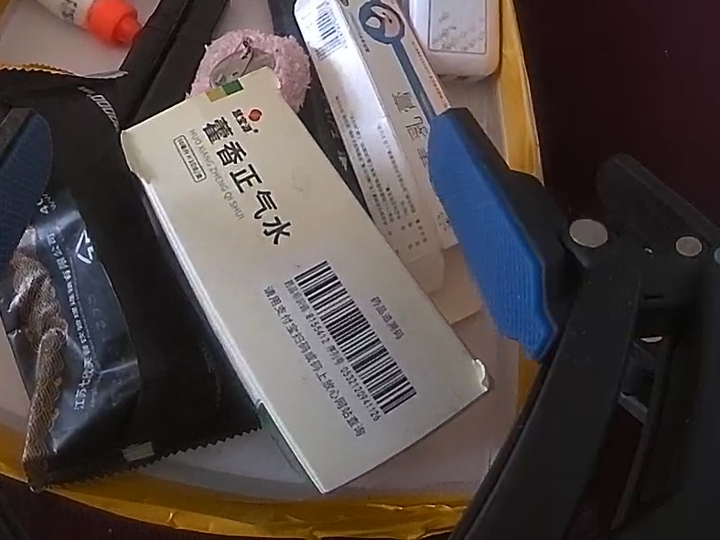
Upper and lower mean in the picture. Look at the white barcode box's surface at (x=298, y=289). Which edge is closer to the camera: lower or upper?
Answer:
Lower.
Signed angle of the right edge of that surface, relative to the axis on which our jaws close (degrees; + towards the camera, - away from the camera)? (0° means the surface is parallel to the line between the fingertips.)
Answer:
3
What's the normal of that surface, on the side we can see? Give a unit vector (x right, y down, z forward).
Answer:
[0.15, -0.27, -0.95]
